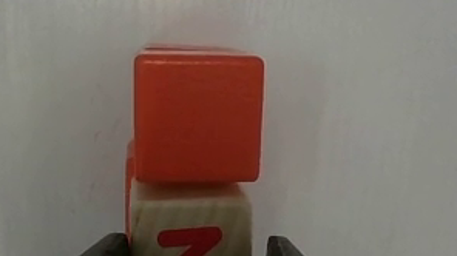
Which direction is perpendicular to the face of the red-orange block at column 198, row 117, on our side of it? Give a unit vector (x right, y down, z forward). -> (0.12, 0.14, -0.98)
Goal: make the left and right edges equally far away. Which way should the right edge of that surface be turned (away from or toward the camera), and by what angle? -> turn it 4 degrees toward the camera
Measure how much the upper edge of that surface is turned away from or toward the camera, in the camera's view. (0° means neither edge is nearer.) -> 7 degrees toward
